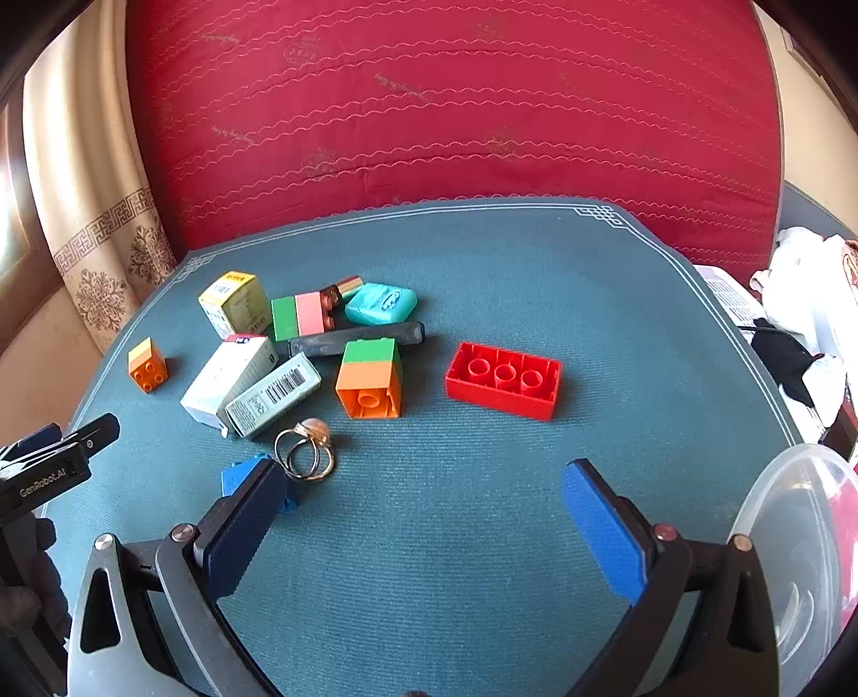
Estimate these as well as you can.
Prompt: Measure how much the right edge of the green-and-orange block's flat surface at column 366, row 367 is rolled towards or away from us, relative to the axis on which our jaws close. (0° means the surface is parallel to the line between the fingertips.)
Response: Towards by 7 deg

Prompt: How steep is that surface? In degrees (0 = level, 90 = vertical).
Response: 3 deg

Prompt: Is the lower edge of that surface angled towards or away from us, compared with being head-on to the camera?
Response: Towards

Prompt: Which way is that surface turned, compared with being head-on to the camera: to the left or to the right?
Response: Left

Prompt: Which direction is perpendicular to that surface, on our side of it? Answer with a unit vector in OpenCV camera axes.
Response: x=-0.10, y=-0.68, z=-0.72

